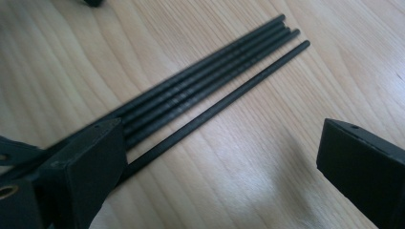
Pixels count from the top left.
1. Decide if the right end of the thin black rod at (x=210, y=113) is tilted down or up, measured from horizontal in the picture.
up
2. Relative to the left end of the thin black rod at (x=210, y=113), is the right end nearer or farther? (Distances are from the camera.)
farther
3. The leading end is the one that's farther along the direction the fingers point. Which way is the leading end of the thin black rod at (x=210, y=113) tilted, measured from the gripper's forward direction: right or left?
right
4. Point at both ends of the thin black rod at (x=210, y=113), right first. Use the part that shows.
(x=309, y=42) and (x=114, y=181)
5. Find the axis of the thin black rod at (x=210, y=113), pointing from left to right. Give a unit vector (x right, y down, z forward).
x=0.79, y=-0.55, z=0.27
